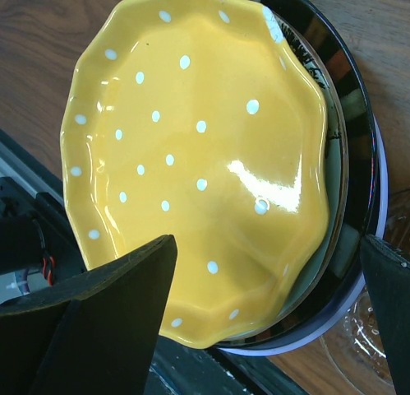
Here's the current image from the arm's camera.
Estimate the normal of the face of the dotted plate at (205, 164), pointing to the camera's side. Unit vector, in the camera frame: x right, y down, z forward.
[-0.66, 0.09, -0.75]
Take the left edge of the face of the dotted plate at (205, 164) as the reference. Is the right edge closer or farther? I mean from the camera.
closer
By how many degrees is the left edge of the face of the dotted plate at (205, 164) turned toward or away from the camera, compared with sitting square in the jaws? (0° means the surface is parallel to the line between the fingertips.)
away from the camera by 30 degrees
